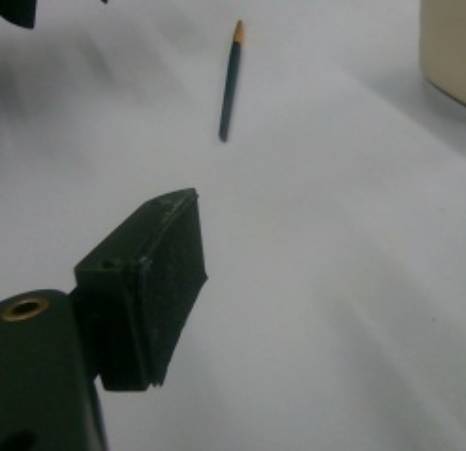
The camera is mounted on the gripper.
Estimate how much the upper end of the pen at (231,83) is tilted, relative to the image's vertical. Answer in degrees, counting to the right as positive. 9
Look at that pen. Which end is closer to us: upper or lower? Lower
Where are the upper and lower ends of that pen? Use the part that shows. (241,19) and (222,141)
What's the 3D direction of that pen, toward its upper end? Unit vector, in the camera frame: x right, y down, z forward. [0.09, -0.82, 0.57]
